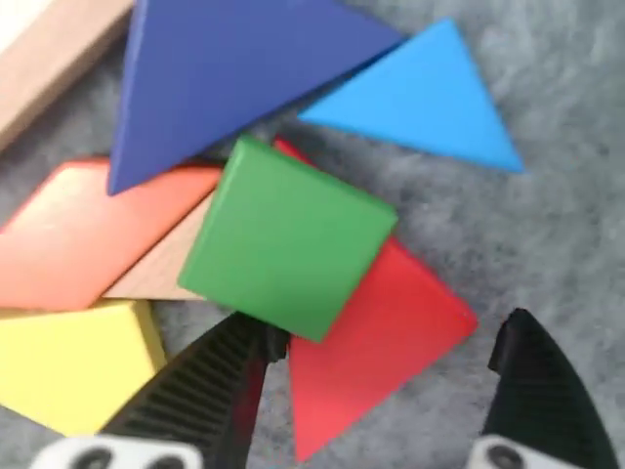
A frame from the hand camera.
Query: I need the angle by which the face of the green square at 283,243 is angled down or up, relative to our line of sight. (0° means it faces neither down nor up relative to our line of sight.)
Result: 27° down
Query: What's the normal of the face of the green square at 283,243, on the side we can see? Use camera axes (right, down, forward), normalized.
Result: x=0.01, y=0.43, z=-0.90
